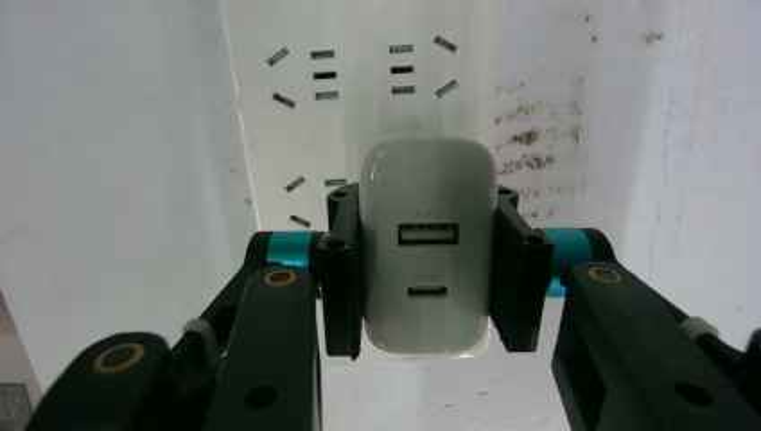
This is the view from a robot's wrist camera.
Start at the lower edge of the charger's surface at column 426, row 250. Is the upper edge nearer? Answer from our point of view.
Yes.
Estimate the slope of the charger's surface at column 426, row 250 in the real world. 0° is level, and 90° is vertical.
4°.
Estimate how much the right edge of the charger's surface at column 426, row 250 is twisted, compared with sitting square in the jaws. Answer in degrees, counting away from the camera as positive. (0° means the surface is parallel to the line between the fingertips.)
-1
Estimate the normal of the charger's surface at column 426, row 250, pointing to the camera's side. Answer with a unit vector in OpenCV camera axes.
x=-0.01, y=0.23, z=-0.97
